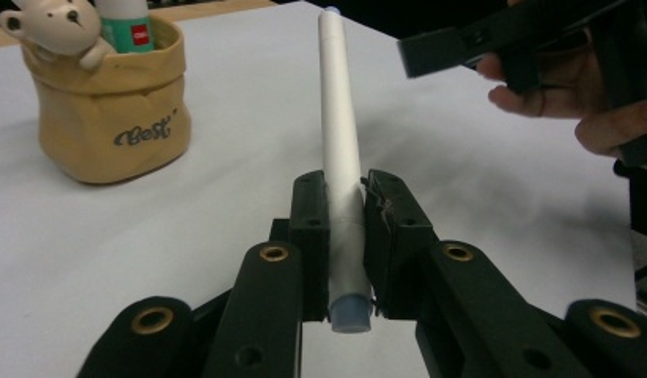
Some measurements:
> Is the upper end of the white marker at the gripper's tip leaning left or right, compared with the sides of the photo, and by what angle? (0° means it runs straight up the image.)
3° left.
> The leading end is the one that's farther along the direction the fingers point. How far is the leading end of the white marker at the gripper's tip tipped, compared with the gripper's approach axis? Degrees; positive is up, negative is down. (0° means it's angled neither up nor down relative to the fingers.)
42
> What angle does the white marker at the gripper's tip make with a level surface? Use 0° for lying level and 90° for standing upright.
17°.
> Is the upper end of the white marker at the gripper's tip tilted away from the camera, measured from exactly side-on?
Yes.
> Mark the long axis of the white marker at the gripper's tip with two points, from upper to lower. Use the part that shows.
[331, 8] and [351, 331]
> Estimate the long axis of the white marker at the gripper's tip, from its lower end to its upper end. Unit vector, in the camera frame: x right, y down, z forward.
x=-0.02, y=-0.87, z=0.50
